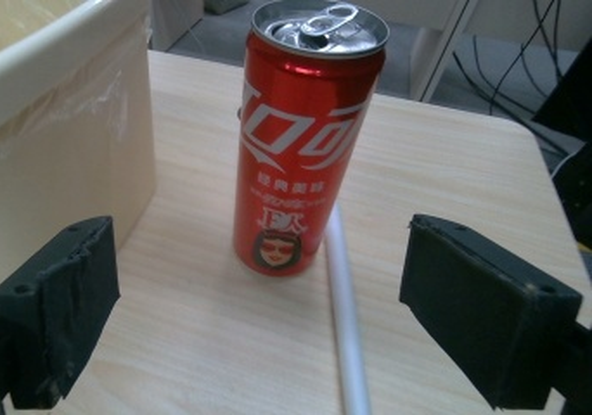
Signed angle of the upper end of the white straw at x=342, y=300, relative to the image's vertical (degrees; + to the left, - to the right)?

7

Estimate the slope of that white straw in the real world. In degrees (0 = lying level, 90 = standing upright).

2 degrees

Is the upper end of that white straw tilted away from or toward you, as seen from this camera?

away from me

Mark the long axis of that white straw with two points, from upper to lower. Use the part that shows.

x=330, y=200 and x=355, y=414

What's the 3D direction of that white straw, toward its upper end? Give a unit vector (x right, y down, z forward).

x=-0.02, y=-0.72, z=0.70

